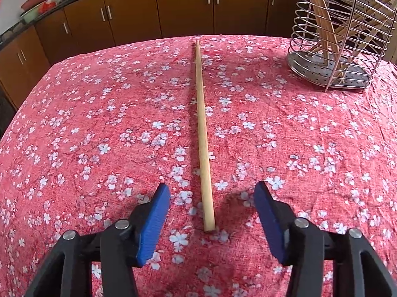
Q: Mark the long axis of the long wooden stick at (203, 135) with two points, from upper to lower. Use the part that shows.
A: (197, 40) and (210, 231)
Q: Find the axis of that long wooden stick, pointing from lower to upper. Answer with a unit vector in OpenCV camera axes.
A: [-0.04, -0.82, 0.58]
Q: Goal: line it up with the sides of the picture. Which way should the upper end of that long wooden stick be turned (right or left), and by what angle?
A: turn it 4° right
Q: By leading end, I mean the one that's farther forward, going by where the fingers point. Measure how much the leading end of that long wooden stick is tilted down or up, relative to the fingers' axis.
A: 37° up
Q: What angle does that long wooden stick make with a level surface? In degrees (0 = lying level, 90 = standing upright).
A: 0°
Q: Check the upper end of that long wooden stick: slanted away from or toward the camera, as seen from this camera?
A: away from the camera
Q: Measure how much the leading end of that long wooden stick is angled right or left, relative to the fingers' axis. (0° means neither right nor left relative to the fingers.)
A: 6° left
